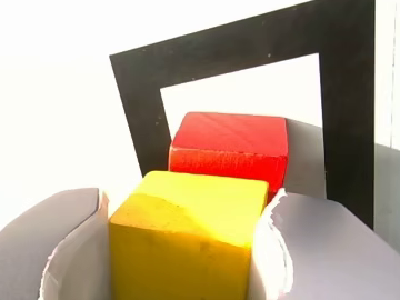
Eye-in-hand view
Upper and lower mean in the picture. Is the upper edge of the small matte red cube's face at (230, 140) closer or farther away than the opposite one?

Farther away

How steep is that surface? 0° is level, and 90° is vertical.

89°

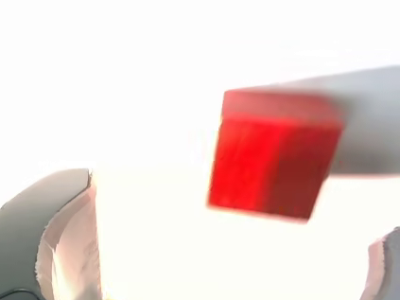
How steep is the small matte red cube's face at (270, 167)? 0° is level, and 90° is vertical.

2°

